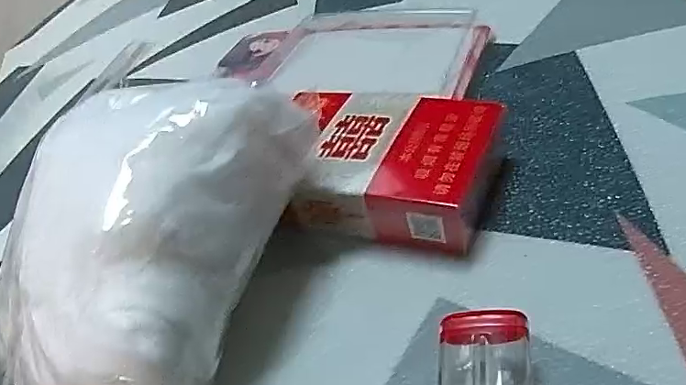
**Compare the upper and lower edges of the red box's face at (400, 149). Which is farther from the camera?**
the upper edge

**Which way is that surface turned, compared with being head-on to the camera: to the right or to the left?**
to the left

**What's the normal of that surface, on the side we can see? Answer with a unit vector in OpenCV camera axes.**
x=-0.25, y=-0.72, z=-0.65

